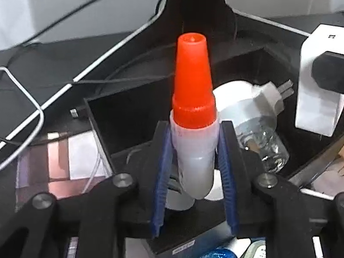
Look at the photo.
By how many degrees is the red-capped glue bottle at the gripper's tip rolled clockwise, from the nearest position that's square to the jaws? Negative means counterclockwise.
-2
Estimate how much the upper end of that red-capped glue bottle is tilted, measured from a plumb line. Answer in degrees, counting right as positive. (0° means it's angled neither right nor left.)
-7
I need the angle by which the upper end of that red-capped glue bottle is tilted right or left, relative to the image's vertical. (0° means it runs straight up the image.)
left by 2°
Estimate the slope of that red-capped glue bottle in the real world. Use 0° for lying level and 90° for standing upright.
75°
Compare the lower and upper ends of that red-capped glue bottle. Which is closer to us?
the upper end
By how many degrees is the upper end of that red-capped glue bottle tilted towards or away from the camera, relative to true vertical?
away from the camera by 13°
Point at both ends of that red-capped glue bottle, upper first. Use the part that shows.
191,32 and 196,199
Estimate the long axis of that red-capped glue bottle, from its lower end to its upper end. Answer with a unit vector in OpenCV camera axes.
(-0.06, -0.82, -0.57)
